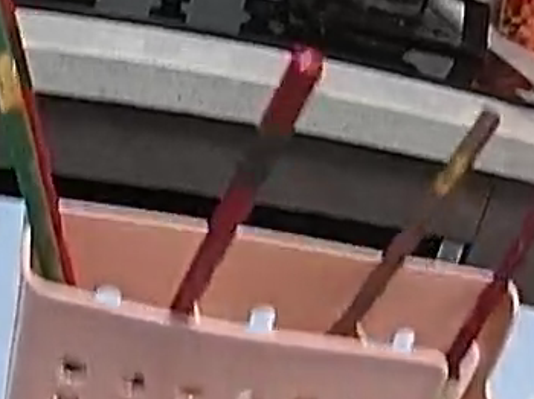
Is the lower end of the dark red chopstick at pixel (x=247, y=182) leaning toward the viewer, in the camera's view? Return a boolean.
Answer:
false
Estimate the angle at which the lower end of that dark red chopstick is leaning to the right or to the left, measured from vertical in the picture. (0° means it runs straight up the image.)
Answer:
left by 28 degrees
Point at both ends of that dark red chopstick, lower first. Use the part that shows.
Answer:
(x=177, y=315) and (x=316, y=50)
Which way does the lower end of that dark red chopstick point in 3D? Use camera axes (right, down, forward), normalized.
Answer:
x=-0.38, y=0.67, z=0.64
